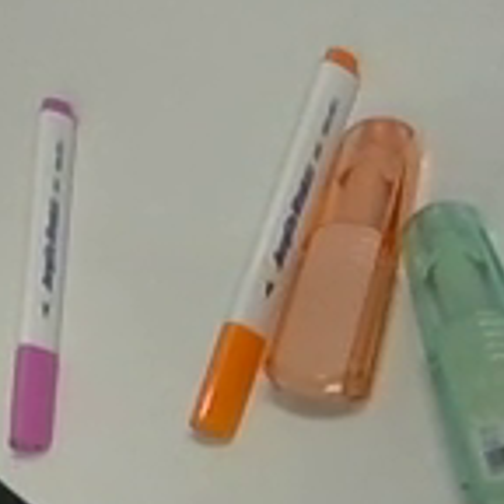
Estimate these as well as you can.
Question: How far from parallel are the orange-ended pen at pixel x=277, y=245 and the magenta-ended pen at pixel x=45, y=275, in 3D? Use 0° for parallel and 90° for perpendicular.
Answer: 19°

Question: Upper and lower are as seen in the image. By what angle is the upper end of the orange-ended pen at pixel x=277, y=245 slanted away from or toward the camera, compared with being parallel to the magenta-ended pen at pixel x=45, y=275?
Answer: toward by 8°

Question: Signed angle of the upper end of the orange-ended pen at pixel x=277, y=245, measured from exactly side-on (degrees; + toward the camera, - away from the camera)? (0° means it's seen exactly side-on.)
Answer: -24

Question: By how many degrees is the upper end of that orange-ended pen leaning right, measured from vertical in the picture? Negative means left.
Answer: 20

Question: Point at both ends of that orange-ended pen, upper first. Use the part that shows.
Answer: x=346, y=50 and x=207, y=438

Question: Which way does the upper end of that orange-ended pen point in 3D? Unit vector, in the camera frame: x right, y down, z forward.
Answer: x=0.31, y=-0.87, z=0.40

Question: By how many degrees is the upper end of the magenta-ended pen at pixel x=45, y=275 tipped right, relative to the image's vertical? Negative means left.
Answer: 5

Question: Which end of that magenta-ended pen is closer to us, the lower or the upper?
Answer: lower

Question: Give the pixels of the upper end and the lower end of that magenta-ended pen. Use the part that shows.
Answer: x=59, y=99 and x=30, y=454

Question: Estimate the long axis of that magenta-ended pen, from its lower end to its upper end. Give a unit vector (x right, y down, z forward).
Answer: x=0.00, y=-0.85, z=0.52

